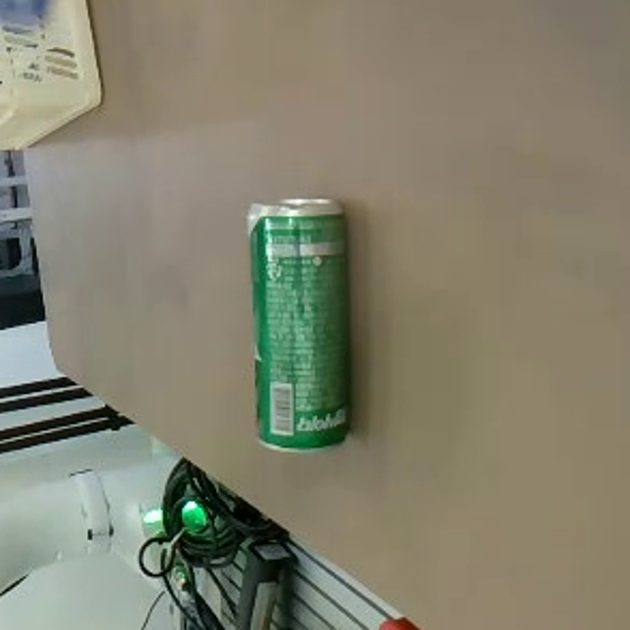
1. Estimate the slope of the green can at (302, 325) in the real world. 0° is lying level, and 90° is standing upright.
1°
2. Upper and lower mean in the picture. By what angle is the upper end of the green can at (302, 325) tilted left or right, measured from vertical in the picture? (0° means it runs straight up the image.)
left by 2°
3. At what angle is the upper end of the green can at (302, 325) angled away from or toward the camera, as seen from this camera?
toward by 12°
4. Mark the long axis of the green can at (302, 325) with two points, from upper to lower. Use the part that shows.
(295, 200) and (304, 451)
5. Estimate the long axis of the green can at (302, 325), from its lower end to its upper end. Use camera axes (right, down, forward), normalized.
[-0.02, -0.98, -0.18]
